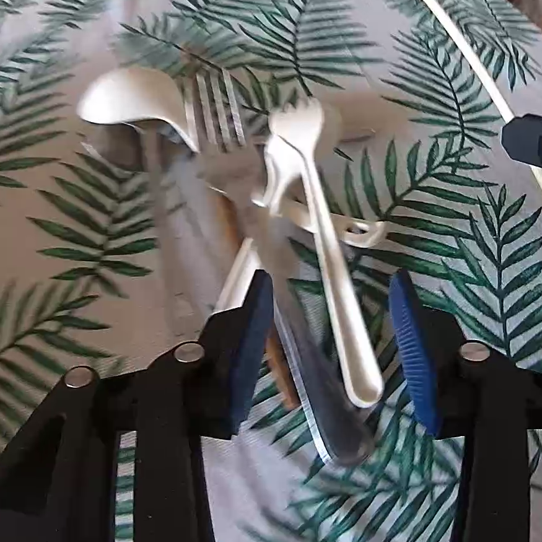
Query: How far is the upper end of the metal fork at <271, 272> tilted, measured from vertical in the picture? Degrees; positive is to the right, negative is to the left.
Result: -21
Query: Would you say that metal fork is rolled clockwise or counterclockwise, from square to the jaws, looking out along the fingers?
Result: CCW.
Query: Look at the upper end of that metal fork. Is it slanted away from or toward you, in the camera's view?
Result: Away.
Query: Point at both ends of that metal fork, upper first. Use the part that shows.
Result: <203, 72> and <357, 463>
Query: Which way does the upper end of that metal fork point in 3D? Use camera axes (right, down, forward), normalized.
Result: [-0.34, -0.89, 0.30]
